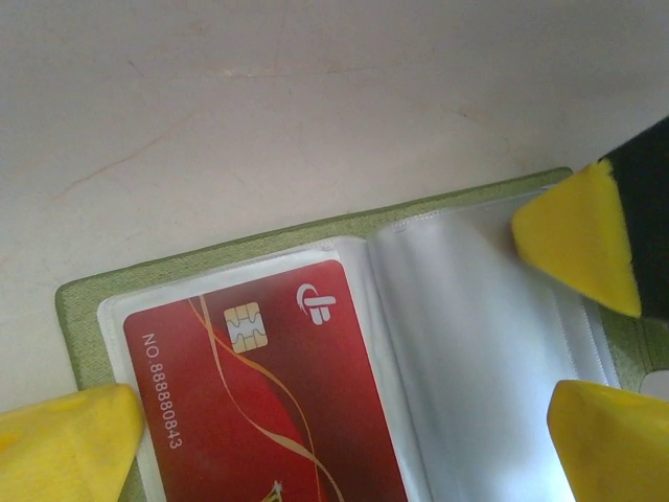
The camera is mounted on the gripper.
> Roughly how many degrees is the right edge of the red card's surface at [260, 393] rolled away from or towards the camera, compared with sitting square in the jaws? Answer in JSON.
{"direction": "away", "degrees": 16}
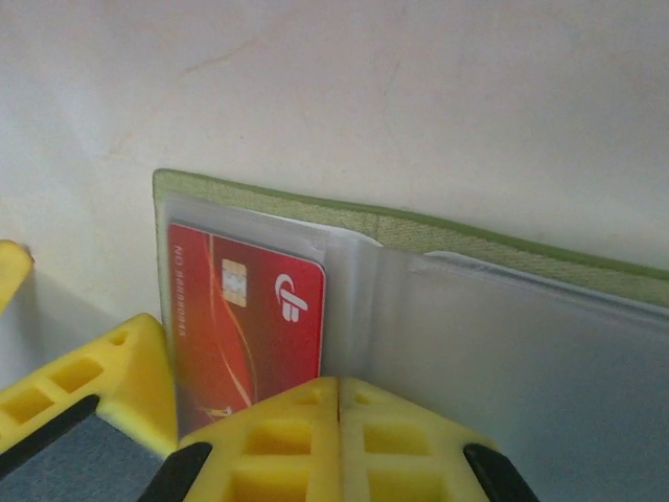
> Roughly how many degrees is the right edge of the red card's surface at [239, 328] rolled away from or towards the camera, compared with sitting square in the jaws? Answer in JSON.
{"direction": "towards", "degrees": 31}
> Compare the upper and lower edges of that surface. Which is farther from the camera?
lower
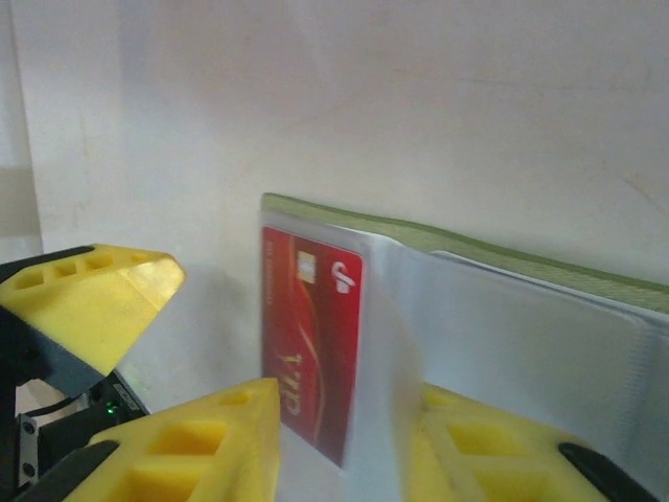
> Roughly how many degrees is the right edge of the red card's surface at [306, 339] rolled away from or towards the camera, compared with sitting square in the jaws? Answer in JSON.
{"direction": "towards", "degrees": 45}
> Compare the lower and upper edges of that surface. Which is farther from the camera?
lower
